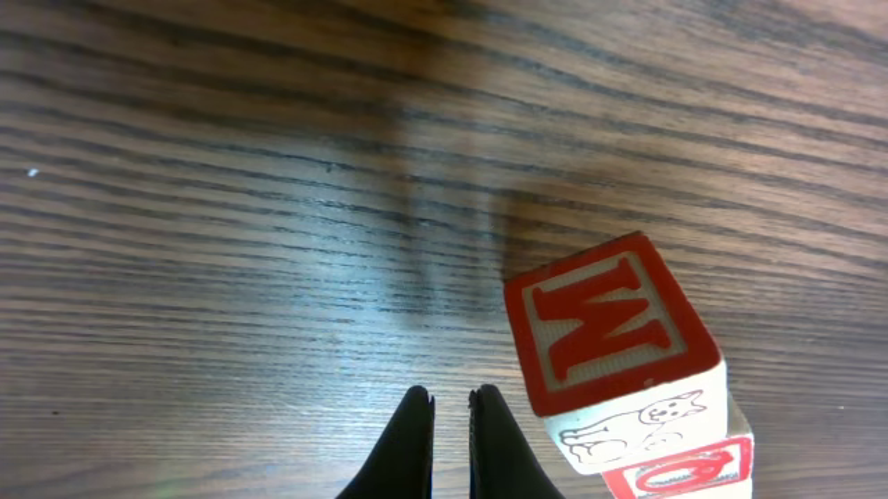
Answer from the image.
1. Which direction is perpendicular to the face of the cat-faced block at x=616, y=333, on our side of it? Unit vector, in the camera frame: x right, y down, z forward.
[-0.43, -0.64, -0.64]
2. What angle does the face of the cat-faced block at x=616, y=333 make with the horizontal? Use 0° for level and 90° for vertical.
89 degrees
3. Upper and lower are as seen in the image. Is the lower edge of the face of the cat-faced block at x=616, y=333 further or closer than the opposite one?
closer
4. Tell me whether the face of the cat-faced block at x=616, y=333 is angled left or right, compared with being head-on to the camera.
left
